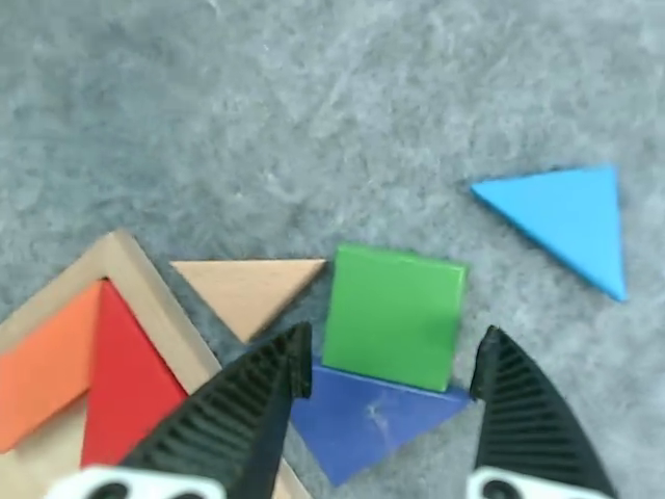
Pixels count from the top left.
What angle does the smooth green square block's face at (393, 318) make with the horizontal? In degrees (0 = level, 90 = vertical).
1 degree
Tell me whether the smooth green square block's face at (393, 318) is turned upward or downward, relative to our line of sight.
down
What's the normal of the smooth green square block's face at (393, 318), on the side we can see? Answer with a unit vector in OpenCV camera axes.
(-0.24, 0.08, -0.97)
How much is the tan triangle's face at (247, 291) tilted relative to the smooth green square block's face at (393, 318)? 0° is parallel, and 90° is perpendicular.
4 degrees
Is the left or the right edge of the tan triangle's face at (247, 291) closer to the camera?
right
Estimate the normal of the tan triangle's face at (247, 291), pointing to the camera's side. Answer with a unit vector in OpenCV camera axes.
(-0.24, 0.02, -0.97)
